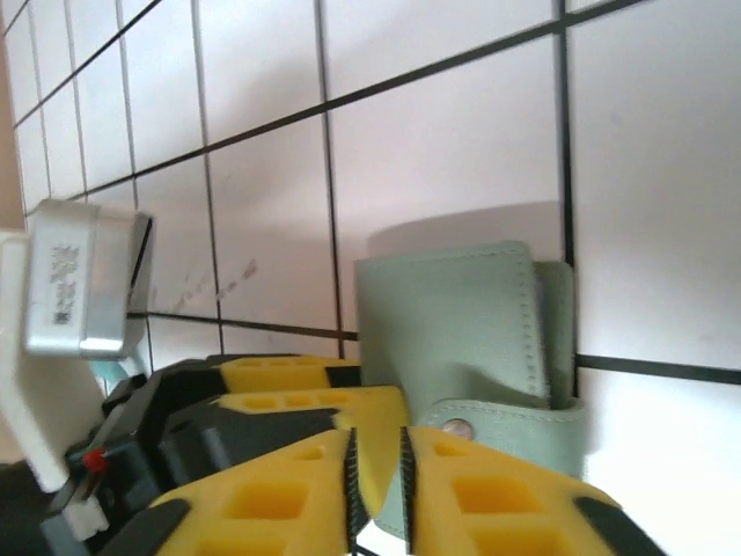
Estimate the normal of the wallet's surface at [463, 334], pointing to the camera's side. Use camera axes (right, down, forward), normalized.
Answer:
x=-0.67, y=0.05, z=-0.74
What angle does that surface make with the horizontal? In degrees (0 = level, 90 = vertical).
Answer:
2°
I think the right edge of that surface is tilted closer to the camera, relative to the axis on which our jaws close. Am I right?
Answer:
yes
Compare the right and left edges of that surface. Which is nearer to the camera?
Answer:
the right edge
